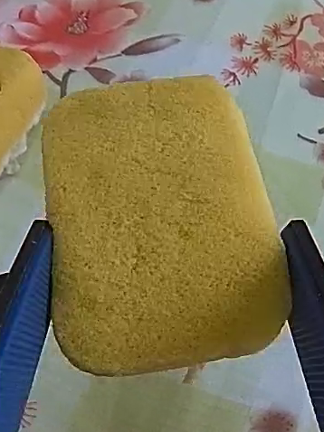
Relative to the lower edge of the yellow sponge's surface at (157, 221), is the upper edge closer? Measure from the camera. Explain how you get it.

Normal (right, down, forward): (-0.07, -0.41, -0.91)
Result: Nope

